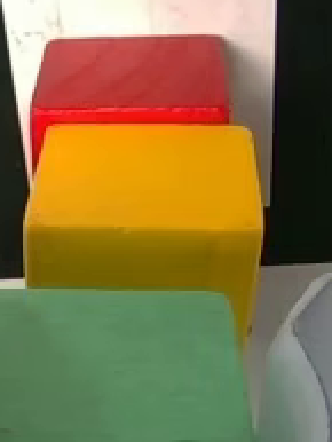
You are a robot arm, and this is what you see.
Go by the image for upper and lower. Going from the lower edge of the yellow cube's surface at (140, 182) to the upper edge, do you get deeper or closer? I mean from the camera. Deeper.
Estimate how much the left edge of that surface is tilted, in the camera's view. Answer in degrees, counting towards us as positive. 3
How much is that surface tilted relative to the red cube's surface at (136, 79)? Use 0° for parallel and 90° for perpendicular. 2 deg.
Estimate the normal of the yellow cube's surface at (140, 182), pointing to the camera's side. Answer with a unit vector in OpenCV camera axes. x=0.05, y=-0.84, z=-0.55
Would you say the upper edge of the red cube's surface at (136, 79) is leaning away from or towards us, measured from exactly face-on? Away from us.
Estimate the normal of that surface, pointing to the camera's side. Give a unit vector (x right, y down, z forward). x=0.02, y=-0.84, z=-0.53
